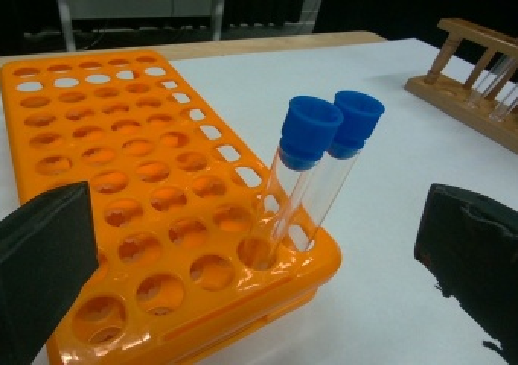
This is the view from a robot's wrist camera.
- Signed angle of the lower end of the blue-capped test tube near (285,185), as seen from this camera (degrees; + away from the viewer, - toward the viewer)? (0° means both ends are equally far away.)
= 48
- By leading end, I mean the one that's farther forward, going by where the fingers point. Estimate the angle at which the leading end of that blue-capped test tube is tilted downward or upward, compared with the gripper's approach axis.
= 61° down
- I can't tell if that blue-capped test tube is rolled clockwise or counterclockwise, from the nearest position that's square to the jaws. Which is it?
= CW
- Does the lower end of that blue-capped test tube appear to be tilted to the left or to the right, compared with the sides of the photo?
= left
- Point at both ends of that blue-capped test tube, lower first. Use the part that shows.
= (251,268) and (319,99)
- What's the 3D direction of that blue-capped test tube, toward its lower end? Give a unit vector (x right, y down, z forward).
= x=-0.21, y=0.68, z=0.71
